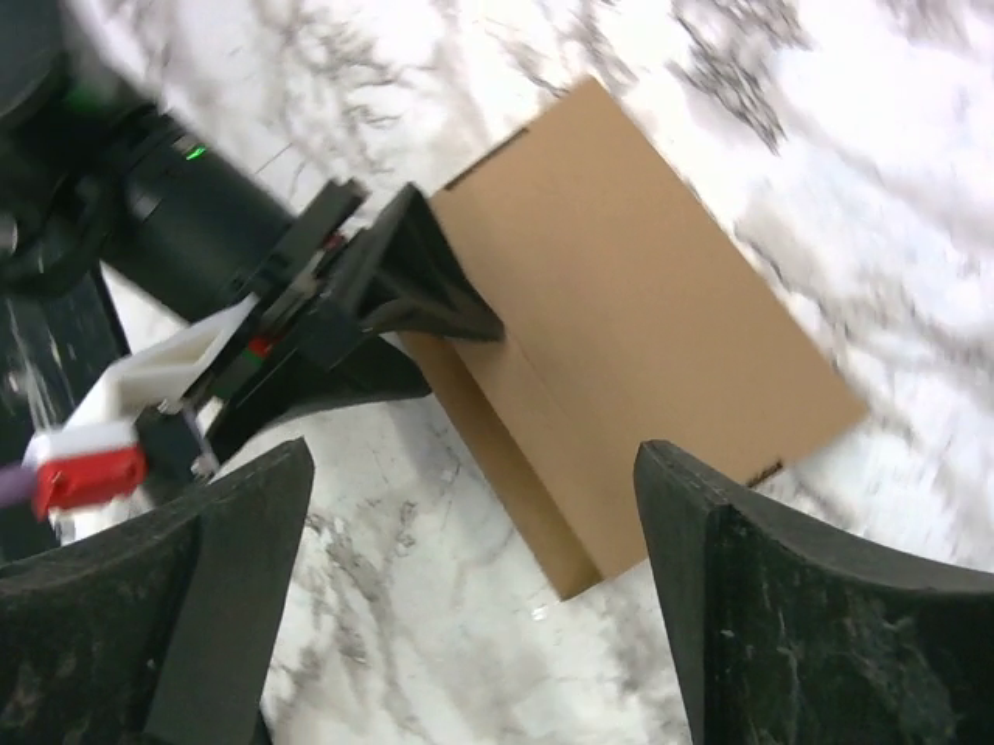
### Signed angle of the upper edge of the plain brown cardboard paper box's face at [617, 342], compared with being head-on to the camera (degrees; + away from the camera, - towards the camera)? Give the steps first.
Normal (right, down, forward): (-0.24, -0.12, -0.96)
Result: 10

